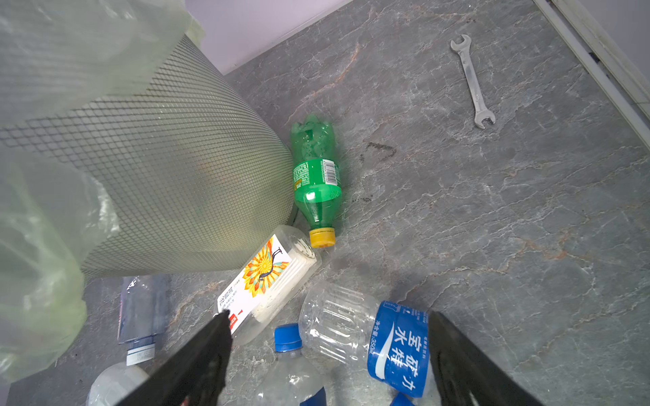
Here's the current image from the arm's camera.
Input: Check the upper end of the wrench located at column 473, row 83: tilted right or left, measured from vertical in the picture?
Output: Left.
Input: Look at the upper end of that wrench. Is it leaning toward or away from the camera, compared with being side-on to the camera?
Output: Away.
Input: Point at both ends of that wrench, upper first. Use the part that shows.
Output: column 459, row 36 and column 486, row 128
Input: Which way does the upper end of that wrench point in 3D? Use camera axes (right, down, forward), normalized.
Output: x=-0.03, y=-0.95, z=0.31
